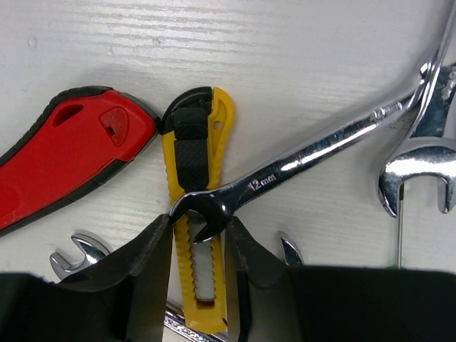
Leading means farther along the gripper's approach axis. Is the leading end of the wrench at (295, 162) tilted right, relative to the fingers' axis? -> yes
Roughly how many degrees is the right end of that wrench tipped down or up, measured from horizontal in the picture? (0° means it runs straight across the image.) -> up by 30 degrees
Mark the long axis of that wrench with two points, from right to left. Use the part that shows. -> (450, 74) and (177, 229)
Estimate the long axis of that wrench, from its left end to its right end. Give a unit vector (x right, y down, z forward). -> [0.86, -0.50, -0.04]
